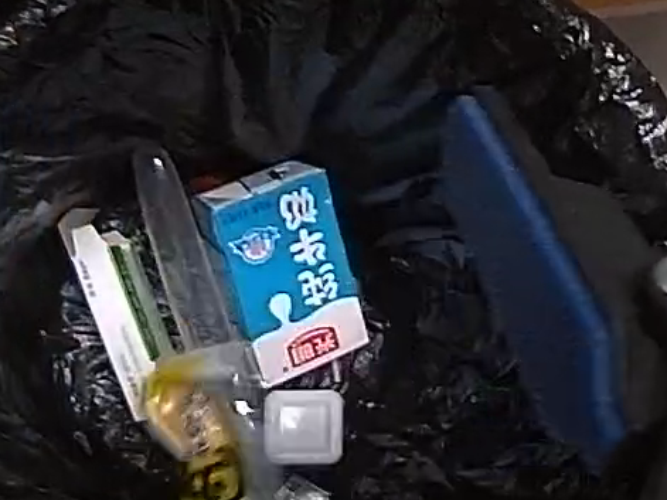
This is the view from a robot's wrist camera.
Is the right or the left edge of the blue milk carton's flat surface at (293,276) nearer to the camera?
Left.
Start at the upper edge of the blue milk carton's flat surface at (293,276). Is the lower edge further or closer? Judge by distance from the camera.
Further.
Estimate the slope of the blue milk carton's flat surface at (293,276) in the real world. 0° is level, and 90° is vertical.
20 deg.
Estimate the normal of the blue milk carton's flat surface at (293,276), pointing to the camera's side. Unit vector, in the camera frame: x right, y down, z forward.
[0.44, 0.20, -0.87]
